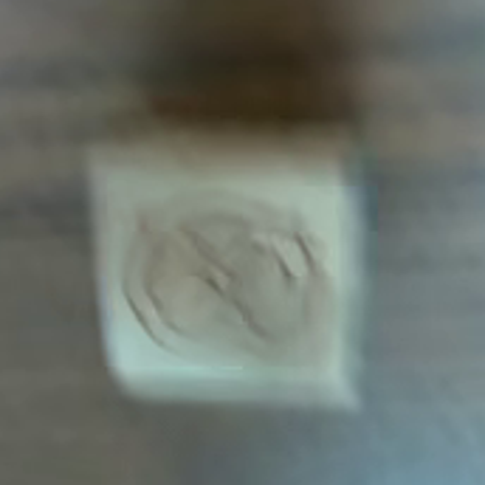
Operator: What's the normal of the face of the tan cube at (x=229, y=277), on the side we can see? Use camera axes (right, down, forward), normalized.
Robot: (-0.17, 0.23, -0.96)
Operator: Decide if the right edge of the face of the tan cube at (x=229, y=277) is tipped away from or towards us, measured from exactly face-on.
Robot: towards
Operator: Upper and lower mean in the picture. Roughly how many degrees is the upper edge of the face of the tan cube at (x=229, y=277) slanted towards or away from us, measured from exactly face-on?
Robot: 16 deg towards
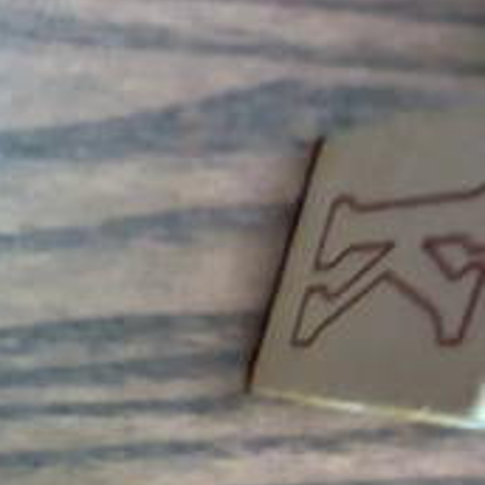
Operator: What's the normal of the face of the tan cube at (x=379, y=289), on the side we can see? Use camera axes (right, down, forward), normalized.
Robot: (-0.79, -0.25, -0.56)
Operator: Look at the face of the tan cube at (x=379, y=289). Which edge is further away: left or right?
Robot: left
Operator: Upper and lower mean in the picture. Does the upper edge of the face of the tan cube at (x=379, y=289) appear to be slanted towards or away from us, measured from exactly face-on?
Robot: away
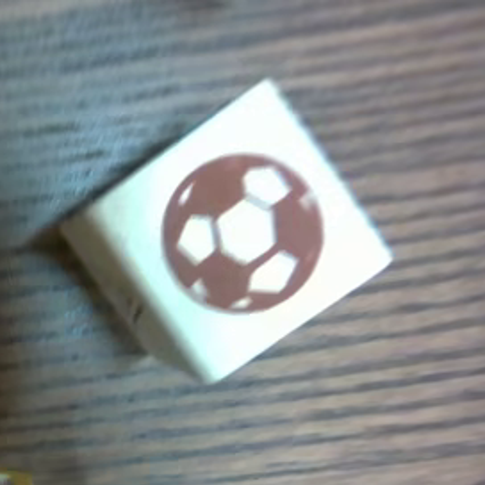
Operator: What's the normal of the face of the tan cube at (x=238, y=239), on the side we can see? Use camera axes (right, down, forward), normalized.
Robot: (0.40, 0.01, -0.92)
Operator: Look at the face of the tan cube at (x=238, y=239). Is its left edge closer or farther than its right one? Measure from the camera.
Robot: closer
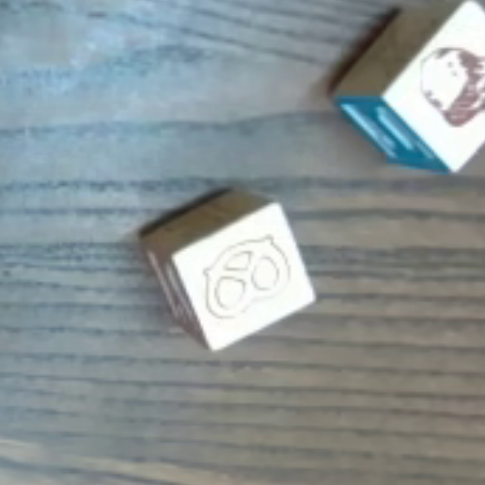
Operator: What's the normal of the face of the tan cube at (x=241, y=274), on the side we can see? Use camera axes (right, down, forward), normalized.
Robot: (0.37, 0.17, -0.91)
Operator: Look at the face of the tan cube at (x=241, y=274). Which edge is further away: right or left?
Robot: right
